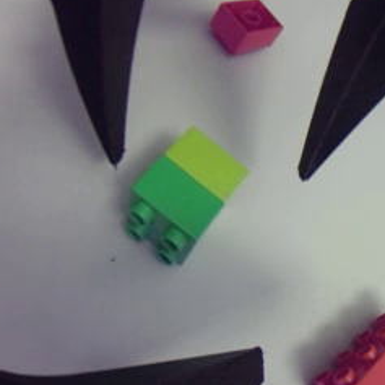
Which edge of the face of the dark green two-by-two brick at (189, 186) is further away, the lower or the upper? The upper edge
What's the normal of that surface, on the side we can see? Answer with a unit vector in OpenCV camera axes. [0.22, -0.46, -0.86]
